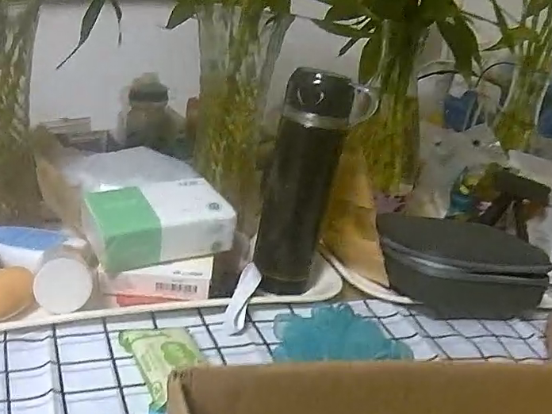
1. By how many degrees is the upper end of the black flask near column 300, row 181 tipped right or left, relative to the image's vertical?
14° right
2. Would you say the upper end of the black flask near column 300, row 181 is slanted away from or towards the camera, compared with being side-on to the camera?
towards
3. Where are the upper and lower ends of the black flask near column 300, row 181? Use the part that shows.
column 328, row 71 and column 272, row 293
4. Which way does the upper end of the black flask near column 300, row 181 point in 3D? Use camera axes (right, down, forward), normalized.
x=0.21, y=-0.92, z=-0.34
